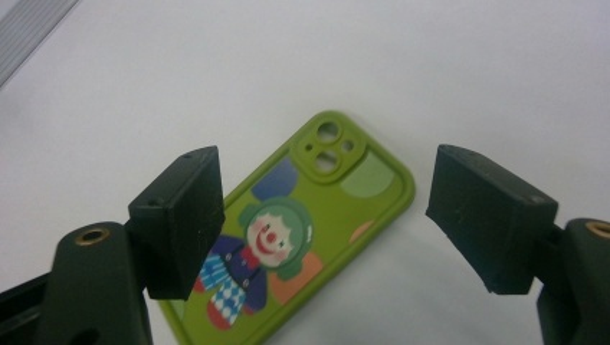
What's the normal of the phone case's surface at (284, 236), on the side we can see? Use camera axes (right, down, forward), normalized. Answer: x=-0.27, y=-0.34, z=-0.90
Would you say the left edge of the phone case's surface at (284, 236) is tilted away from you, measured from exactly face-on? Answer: Yes.
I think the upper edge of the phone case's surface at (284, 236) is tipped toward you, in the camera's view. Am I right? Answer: No.
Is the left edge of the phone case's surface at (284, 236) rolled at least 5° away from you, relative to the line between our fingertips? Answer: Yes.
